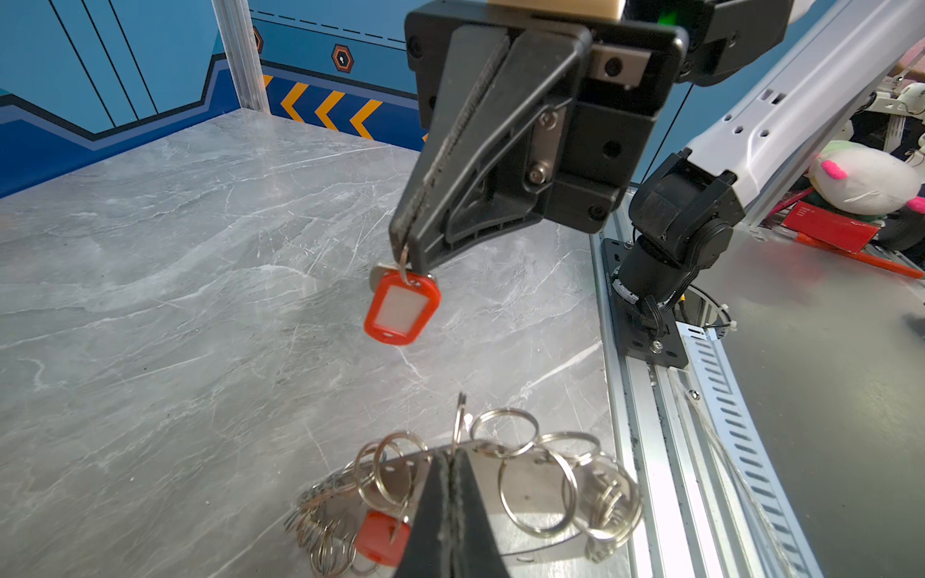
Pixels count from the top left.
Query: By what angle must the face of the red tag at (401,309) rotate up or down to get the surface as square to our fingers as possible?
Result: turn it 10 degrees up
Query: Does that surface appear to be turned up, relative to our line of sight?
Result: no
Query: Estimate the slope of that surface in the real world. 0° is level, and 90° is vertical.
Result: 84 degrees
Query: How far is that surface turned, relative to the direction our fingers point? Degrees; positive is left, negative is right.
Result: 0
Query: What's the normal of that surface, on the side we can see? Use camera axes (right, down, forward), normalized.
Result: (0.05, 0.61, -0.79)
